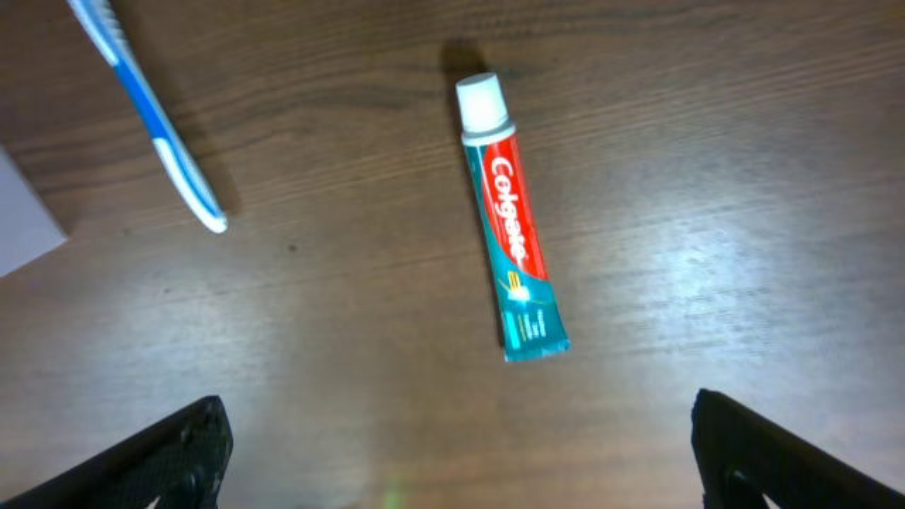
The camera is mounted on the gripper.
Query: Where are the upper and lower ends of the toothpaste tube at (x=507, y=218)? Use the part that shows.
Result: (x=476, y=75) and (x=537, y=358)
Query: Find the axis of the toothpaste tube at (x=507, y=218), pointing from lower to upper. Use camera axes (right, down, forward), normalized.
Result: x=-0.25, y=-0.82, z=-0.51
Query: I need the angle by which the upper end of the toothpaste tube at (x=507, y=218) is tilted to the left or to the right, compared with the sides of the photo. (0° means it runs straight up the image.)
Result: Left by 12°
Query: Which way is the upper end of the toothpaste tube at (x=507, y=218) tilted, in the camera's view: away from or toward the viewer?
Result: Toward
